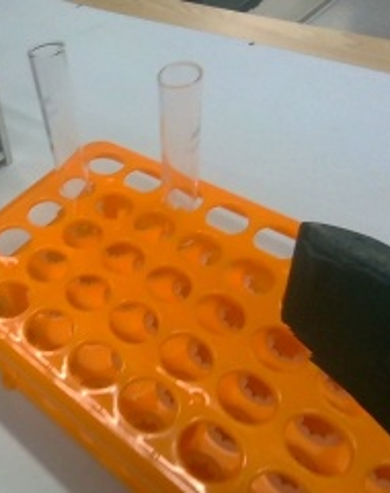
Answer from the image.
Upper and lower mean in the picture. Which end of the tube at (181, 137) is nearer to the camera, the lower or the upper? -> upper
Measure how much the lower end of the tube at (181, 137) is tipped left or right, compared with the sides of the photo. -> 0 degrees
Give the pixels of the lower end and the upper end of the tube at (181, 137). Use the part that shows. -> (181, 208) and (181, 61)
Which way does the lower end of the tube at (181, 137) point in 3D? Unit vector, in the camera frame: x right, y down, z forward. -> (-0.03, 0.55, 0.83)
